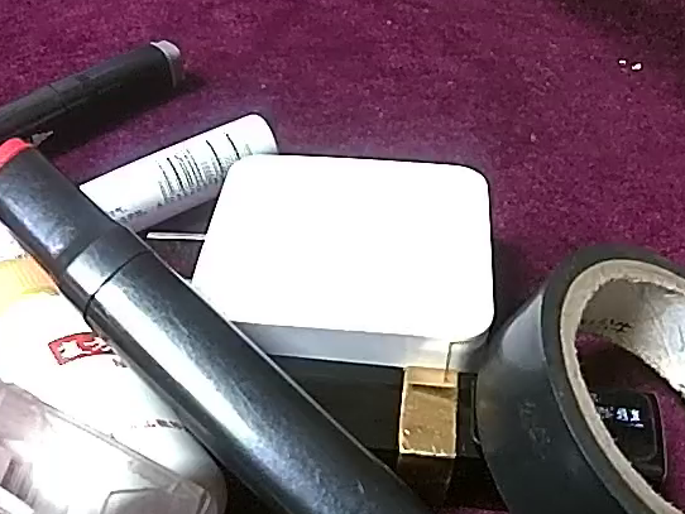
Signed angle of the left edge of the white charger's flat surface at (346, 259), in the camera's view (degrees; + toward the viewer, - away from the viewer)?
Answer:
-1
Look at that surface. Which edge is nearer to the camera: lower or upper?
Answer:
Lower.
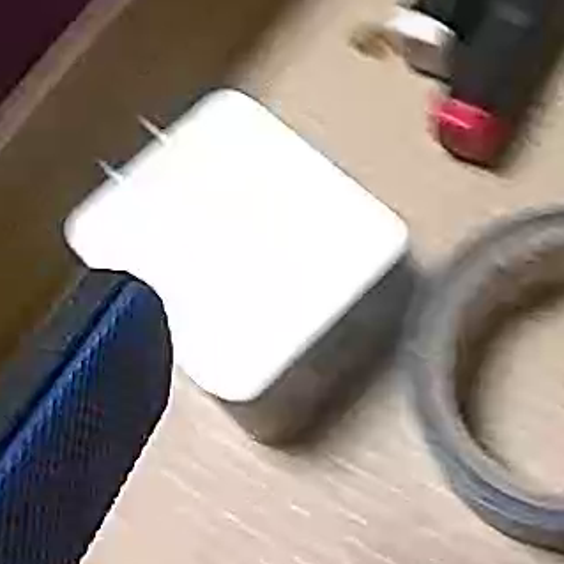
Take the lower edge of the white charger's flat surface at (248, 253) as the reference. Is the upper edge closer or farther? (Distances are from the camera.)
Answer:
Farther.
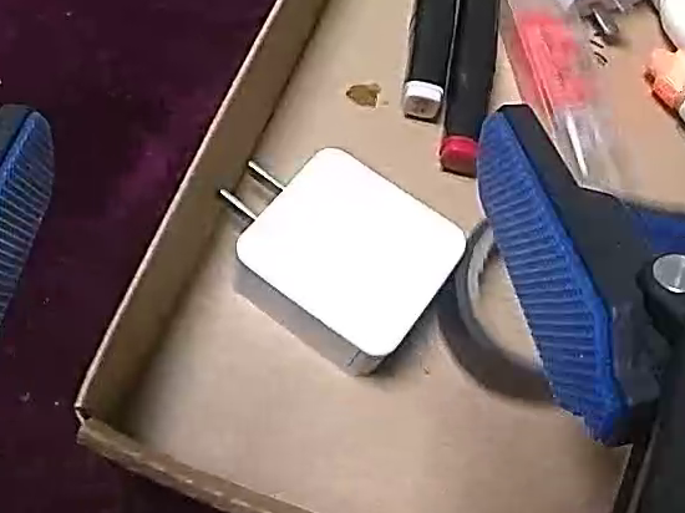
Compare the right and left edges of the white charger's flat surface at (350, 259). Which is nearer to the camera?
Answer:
Left.
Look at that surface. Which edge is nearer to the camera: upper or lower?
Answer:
Lower.
